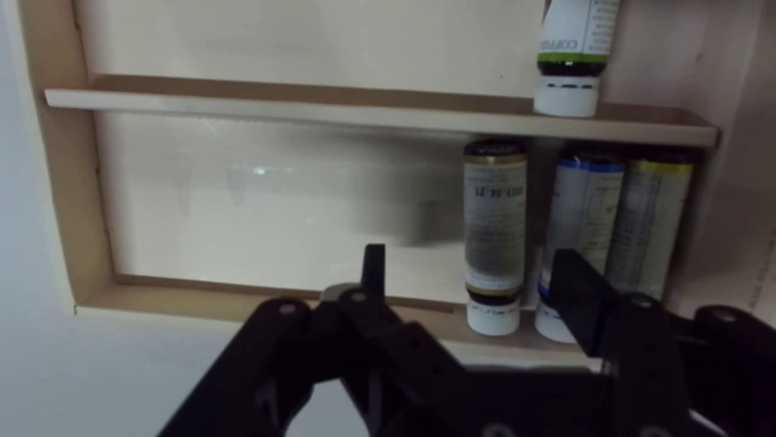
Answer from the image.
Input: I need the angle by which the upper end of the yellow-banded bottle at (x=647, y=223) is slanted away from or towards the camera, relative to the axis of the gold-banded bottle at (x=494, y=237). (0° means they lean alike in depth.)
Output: 2° away
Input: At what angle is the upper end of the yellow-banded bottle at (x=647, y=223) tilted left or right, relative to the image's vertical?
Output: 14° right
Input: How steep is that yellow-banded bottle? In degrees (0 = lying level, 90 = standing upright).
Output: 1°
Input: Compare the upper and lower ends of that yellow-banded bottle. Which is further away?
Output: lower
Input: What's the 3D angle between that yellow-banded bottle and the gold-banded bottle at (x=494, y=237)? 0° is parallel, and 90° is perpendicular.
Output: 5°
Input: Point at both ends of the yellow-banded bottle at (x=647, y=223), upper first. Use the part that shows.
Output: (x=665, y=151) and (x=630, y=292)
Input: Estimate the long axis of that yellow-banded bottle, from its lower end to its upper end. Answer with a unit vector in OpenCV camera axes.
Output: x=0.05, y=-0.95, z=-0.31
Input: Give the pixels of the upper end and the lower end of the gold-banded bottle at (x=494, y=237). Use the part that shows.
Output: (x=497, y=140) and (x=490, y=336)
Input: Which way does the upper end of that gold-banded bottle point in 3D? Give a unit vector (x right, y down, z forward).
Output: x=-0.04, y=-0.96, z=-0.29
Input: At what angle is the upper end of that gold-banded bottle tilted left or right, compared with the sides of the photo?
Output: 2° right
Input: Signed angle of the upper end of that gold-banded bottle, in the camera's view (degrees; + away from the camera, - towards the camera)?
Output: -20
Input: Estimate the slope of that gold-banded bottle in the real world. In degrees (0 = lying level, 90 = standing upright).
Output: 1°
